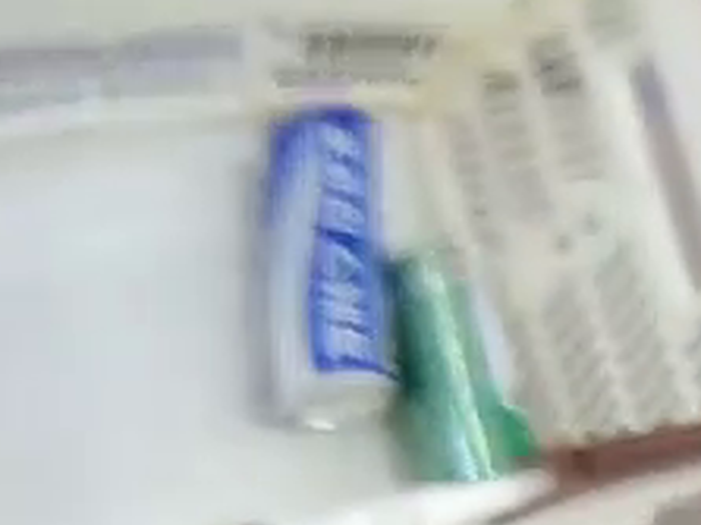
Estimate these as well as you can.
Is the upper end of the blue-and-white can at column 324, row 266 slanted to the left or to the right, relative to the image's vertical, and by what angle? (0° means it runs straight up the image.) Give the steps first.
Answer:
Ends: upper column 315, row 107; lower column 341, row 425
Result: 5° to the left
